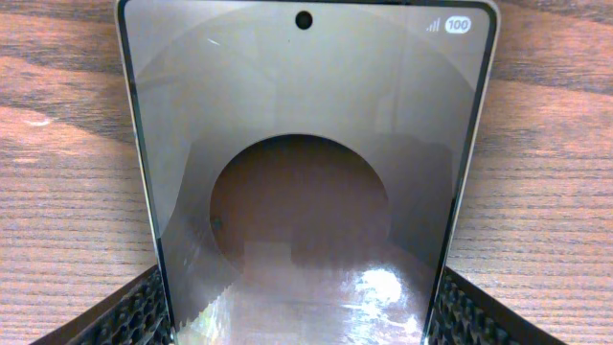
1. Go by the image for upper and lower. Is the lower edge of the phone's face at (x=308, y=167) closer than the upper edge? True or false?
False
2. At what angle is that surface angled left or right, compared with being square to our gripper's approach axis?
2° left
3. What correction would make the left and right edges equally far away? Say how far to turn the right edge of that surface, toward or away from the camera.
Turn it 2° away from the camera
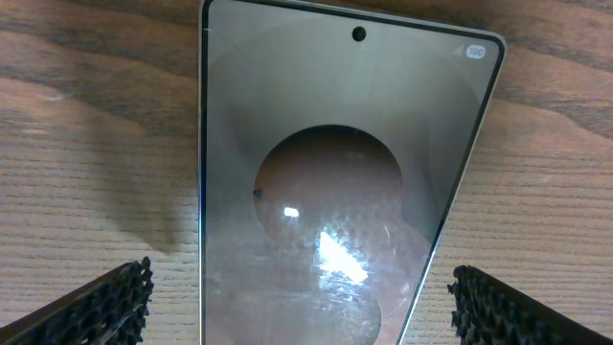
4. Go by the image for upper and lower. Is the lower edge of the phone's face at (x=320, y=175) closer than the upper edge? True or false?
False
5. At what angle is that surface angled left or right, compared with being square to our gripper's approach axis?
5° right
